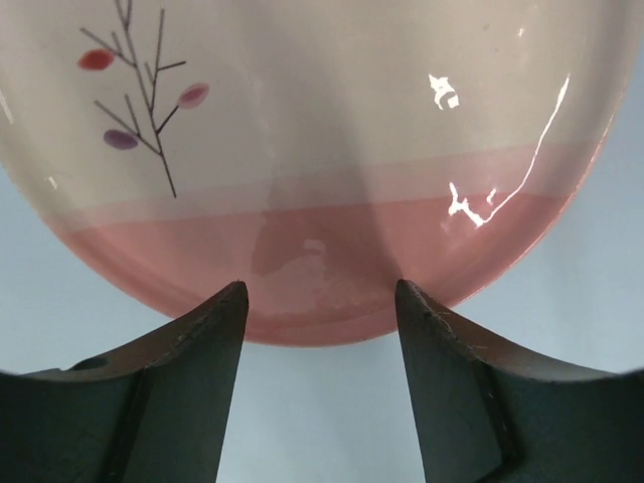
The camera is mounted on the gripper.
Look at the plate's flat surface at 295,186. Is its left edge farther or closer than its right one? Farther.
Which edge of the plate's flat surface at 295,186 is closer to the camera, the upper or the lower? Upper.
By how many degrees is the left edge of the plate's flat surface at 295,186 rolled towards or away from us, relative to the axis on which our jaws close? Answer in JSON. {"direction": "away", "degrees": 9}
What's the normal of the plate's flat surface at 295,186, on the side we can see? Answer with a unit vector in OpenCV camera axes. (-0.17, 0.39, -0.90)
